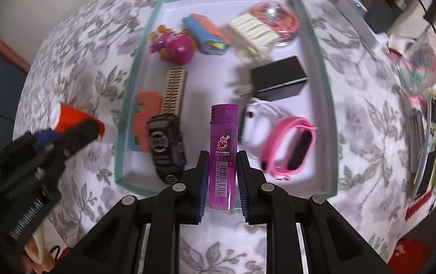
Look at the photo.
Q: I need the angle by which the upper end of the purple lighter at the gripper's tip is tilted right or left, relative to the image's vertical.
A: right by 2 degrees
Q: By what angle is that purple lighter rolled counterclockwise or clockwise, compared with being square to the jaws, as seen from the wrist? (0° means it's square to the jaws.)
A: clockwise by 2 degrees
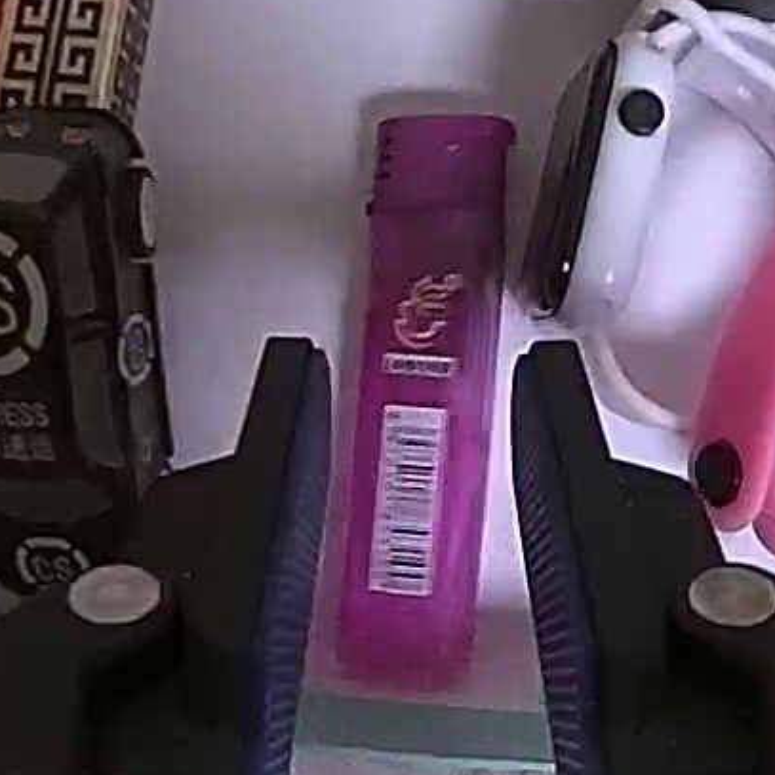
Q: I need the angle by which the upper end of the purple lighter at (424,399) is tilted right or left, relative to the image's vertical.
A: right by 3 degrees
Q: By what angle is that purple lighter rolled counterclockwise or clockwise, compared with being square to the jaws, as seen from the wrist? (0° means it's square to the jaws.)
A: clockwise by 4 degrees
